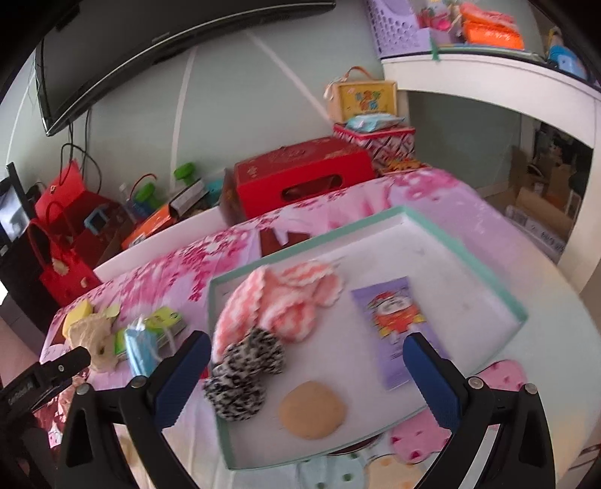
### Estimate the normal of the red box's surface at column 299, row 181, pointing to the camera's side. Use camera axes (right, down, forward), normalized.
[0.19, 0.24, -0.95]

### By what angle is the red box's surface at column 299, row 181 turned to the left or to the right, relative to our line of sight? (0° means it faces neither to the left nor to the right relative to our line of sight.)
11 degrees right

